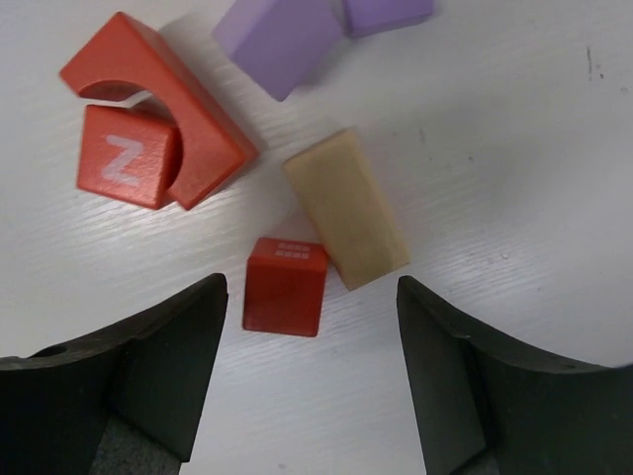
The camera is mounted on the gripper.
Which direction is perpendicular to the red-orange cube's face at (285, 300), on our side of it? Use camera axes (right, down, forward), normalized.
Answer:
x=-0.01, y=0.28, z=-0.96
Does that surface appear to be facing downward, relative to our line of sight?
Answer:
yep
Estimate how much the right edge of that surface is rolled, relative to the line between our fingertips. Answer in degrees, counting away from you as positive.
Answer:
1
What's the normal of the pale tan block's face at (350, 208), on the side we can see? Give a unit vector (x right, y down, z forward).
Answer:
x=-0.02, y=0.27, z=-0.96
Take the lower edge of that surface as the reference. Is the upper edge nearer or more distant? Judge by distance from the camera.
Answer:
nearer
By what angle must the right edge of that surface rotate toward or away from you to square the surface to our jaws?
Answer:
turn it 1 deg toward me
